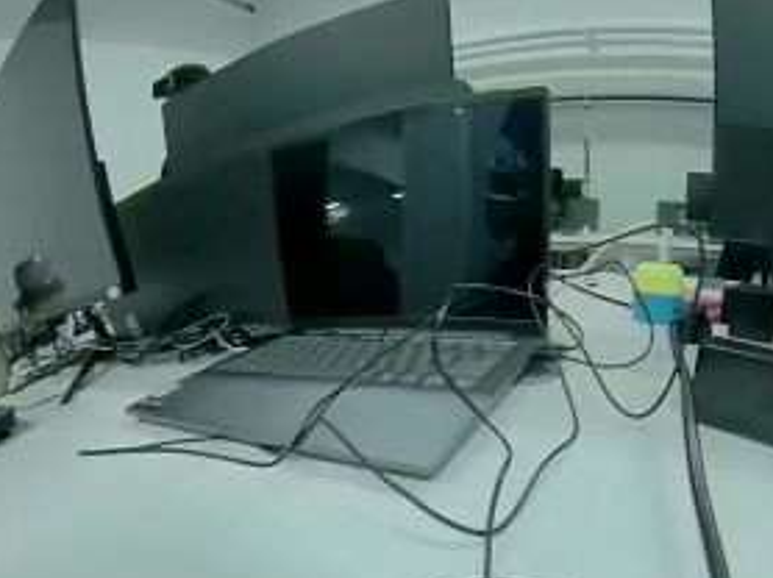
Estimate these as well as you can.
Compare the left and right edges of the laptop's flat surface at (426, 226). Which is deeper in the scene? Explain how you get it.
Normal (right, down, forward): [-0.57, 0.11, -0.81]
Result: the left edge
